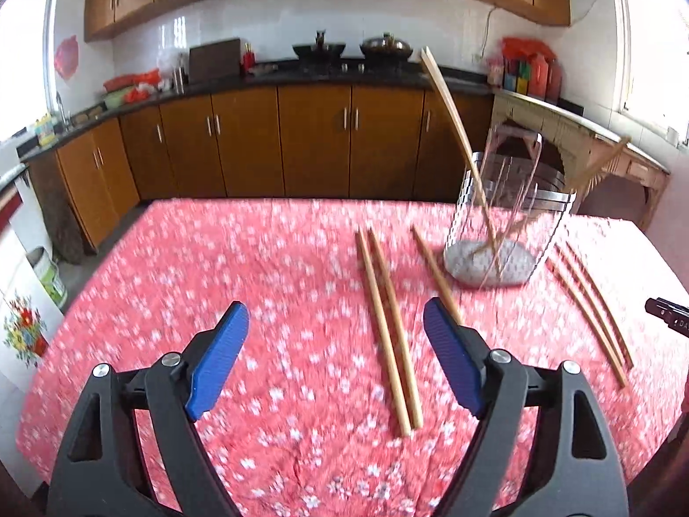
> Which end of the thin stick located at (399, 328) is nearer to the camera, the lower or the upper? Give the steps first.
Ends: upper (372, 227); lower (421, 428)
Axis, lower to upper (right, down, forward): x=-0.08, y=-0.67, z=0.74
Result: the lower end
